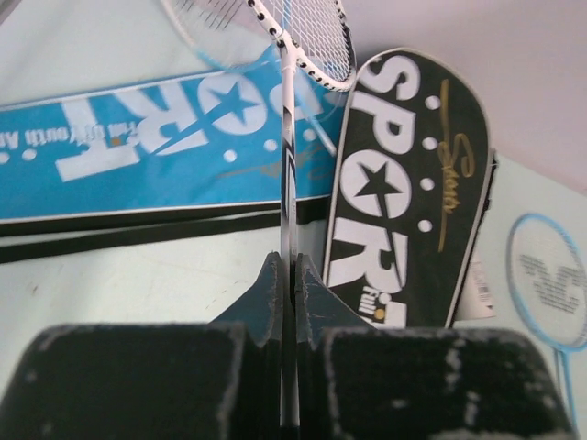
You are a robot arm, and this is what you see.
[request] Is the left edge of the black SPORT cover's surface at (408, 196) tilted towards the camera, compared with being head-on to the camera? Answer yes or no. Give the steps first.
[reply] Normal (right, down, forward): x=0.26, y=-0.28, z=-0.92
Result: yes
